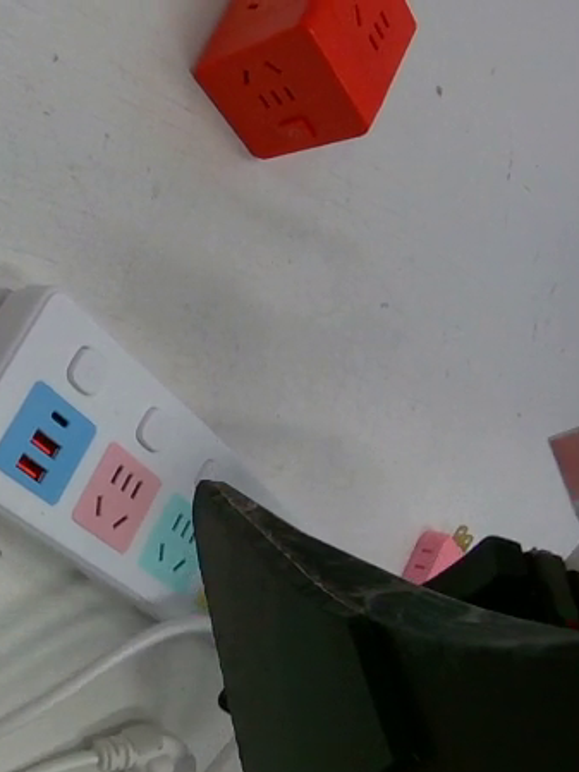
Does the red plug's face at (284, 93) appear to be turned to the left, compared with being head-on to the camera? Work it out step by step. Normal (right, down, forward): [-0.36, 0.84, -0.41]
Result: Yes
